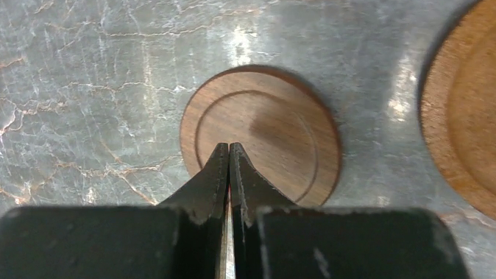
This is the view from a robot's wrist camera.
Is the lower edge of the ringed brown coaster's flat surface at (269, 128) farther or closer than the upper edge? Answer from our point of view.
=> Farther
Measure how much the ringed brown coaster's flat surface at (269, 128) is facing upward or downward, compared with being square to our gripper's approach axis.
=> Upward by 31°
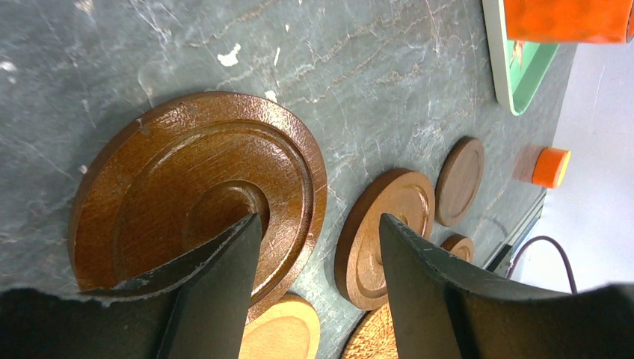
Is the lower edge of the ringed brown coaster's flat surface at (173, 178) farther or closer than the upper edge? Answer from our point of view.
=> Farther
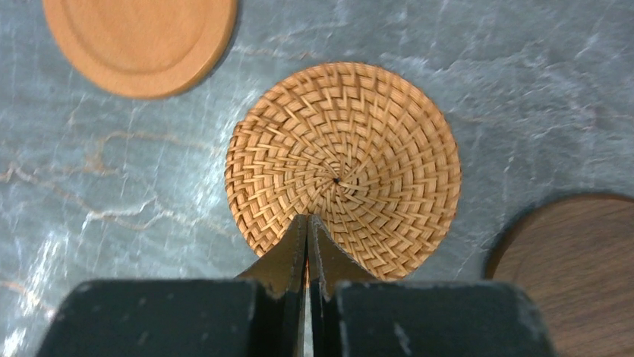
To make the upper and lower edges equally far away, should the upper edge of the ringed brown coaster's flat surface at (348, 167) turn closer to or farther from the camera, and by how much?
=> Turn it farther from the camera by 6°
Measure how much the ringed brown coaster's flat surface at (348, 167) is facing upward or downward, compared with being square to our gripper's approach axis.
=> Upward by 42°
